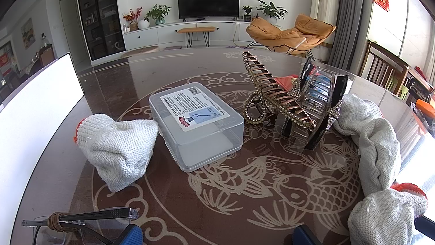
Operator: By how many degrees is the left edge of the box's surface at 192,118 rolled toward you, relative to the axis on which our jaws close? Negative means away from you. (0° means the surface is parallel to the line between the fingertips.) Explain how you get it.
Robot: Normal (right, down, forward): [0.02, -0.79, -0.61]
Line between the fingertips: [1.00, 0.01, 0.02]
Result: 0
